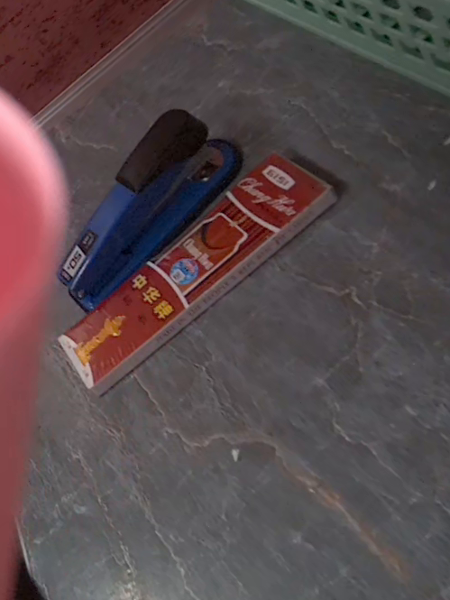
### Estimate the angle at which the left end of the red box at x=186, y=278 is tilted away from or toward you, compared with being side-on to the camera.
1° toward me.

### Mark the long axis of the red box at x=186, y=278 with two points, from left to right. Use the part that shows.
x=76, y=373 and x=311, y=170

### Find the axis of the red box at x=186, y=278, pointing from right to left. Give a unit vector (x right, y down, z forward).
x=-0.74, y=0.67, z=-0.03

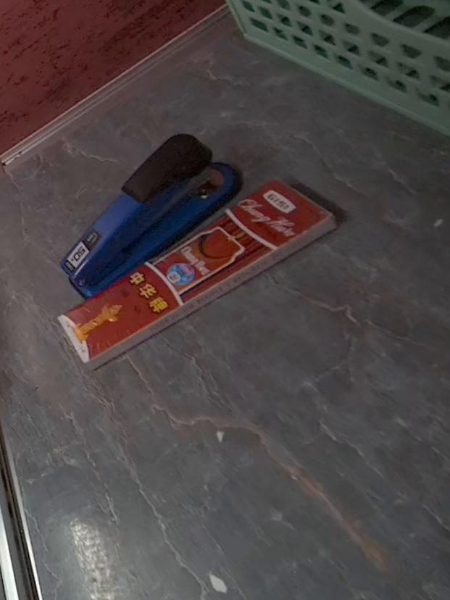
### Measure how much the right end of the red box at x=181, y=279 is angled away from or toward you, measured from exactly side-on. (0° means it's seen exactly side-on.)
2° away from me.

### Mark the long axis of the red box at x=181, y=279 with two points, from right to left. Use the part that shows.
x=314, y=198 and x=71, y=345

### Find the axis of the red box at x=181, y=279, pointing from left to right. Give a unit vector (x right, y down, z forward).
x=0.81, y=-0.59, z=0.06

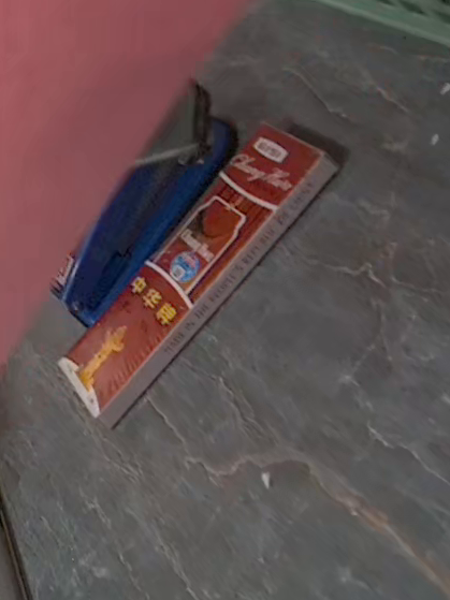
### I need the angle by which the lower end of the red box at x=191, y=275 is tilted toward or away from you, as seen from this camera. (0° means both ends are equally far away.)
3° away from me.

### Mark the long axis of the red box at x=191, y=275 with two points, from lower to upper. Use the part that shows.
x=82, y=404 and x=305, y=139

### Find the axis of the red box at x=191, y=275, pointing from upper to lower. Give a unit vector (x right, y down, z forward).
x=-0.64, y=0.77, z=0.04

